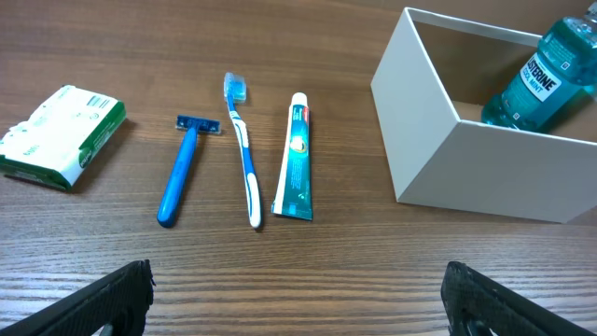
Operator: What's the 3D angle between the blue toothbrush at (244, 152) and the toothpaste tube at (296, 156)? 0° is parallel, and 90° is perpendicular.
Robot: 18 degrees.
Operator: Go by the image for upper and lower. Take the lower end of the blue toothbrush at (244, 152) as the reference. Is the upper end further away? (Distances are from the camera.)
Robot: Yes.
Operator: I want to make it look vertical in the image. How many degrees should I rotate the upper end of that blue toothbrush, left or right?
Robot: Turn it right by 11 degrees.
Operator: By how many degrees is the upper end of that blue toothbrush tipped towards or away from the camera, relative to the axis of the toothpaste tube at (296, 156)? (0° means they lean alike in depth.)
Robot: Away by 8 degrees.
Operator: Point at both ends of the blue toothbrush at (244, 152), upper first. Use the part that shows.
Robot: (229, 73) and (259, 228)
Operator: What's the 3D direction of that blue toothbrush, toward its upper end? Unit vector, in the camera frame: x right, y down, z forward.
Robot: x=-0.25, y=-0.77, z=0.58
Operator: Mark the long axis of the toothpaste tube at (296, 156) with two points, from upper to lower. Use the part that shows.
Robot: (299, 92) and (292, 218)
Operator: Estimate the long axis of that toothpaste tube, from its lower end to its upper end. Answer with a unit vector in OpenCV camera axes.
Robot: x=0.04, y=-0.85, z=0.53
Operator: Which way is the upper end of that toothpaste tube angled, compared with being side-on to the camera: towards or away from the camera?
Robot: Away.
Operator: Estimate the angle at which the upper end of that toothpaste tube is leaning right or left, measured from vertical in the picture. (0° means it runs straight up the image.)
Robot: Right by 3 degrees.
